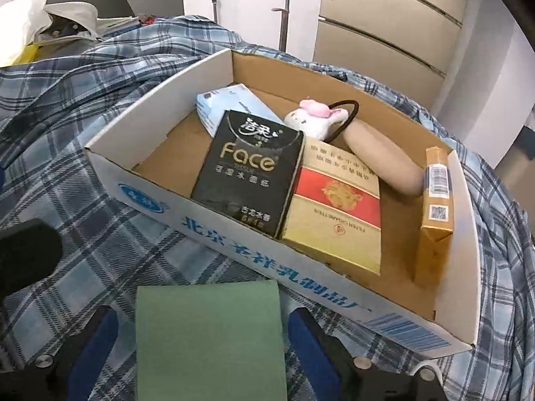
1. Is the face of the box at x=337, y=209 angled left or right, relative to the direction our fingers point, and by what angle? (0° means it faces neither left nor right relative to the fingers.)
3 degrees left
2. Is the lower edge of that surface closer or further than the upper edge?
closer
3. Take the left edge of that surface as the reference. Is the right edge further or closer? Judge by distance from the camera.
further
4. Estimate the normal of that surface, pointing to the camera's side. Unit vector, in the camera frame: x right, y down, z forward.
(0.18, -0.61, -0.77)
